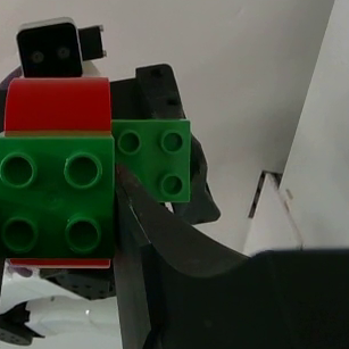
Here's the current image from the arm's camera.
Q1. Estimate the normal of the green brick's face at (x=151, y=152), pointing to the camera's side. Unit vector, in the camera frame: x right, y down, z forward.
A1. (0.28, 0.12, -0.95)

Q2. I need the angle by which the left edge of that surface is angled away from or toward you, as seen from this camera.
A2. 14 deg toward

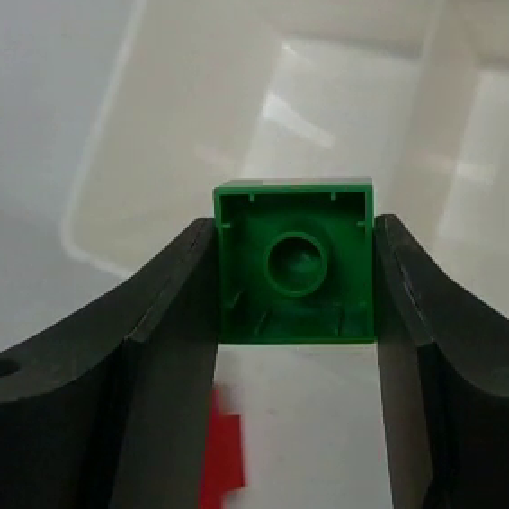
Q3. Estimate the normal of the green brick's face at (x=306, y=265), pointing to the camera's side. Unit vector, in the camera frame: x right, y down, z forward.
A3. (-0.16, 0.19, -0.97)

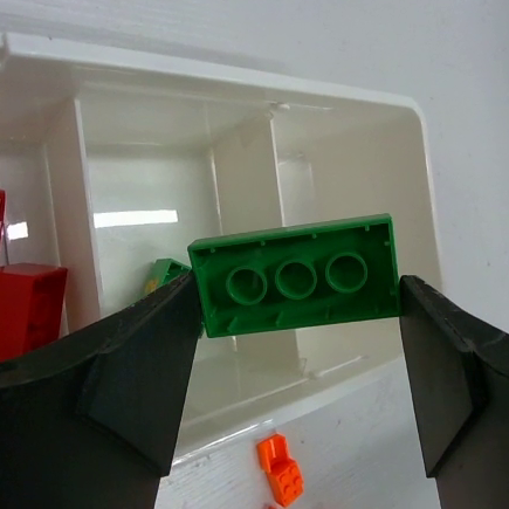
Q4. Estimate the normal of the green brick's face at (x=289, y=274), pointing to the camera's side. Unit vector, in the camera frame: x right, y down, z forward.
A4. (-0.15, 0.18, -0.97)

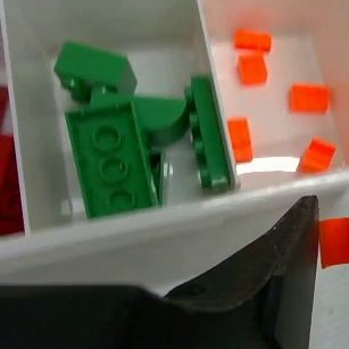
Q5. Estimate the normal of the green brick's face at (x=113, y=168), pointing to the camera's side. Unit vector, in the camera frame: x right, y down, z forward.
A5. (-0.04, -0.05, -1.00)

